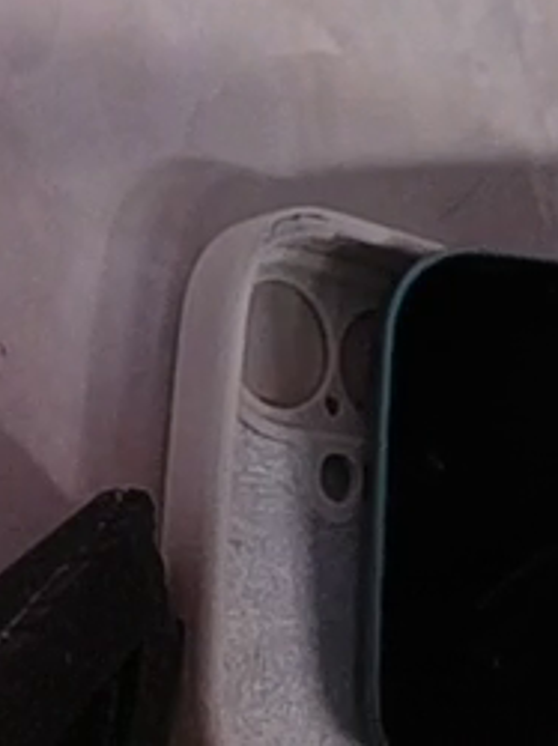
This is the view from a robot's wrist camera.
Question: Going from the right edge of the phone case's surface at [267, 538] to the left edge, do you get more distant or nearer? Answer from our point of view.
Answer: nearer

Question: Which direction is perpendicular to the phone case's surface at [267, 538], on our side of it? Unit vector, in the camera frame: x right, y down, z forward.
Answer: (0.60, -0.10, -0.79)

